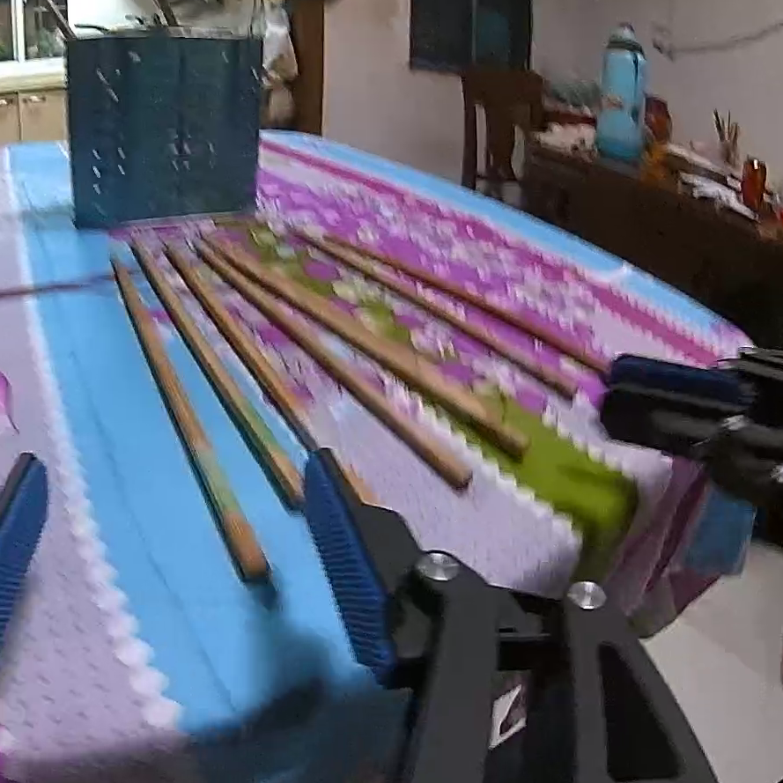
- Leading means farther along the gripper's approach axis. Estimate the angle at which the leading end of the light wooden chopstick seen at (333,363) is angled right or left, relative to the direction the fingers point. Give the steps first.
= Ends: left (195,242); right (465,487)
Axis, right to left (right, down, forward): x=-0.63, y=-0.53, z=0.57
Fingers: x=-0.38, y=-0.39, z=0.84
Result: 20 degrees left
